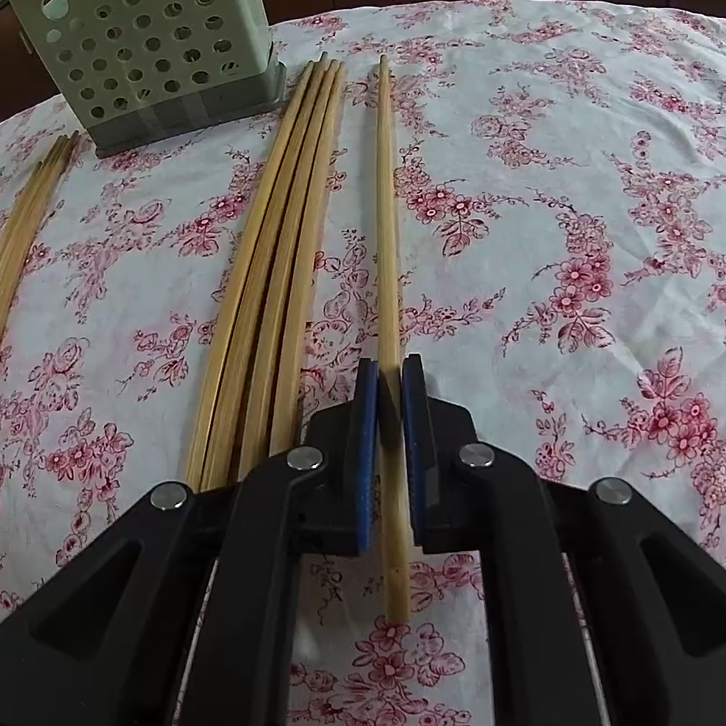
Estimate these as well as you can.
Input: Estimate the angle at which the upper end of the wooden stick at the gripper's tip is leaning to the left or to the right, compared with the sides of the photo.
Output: 1° to the left.
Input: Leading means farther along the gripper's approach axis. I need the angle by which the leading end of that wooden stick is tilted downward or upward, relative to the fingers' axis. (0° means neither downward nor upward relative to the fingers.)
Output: 38° upward.
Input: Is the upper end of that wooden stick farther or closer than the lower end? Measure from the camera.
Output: Farther.
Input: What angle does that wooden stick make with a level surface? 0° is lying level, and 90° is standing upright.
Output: 0°.
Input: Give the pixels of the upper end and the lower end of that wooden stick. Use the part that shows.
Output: 383,55 and 397,622
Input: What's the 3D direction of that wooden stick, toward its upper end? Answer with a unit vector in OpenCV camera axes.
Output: x=0.01, y=-0.91, z=0.41
